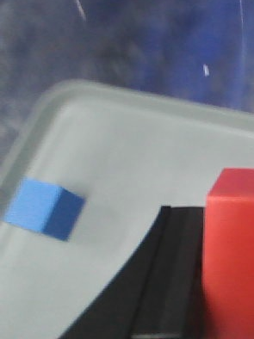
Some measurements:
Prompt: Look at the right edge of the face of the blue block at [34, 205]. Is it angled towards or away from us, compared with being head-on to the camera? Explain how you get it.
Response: Normal (right, down, forward): (-0.39, -0.50, -0.77)
Result: towards

